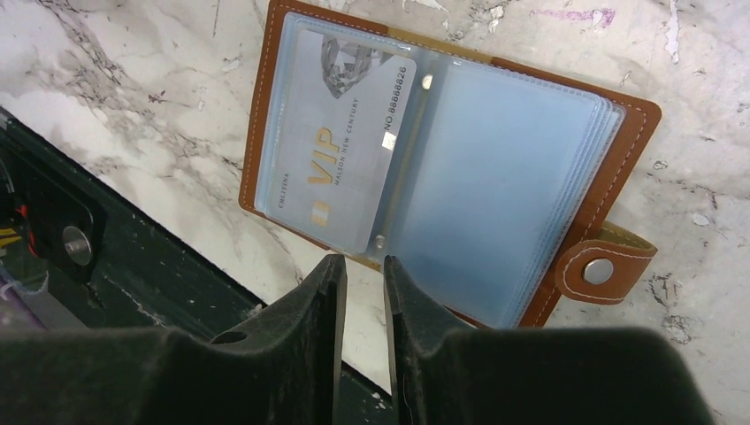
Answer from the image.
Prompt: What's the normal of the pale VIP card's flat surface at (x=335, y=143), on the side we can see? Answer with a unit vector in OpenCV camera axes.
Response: x=-0.39, y=0.25, z=-0.89

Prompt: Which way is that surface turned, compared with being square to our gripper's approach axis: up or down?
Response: Up

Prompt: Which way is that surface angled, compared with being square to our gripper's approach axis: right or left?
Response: Left

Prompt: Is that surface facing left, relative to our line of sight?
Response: Yes

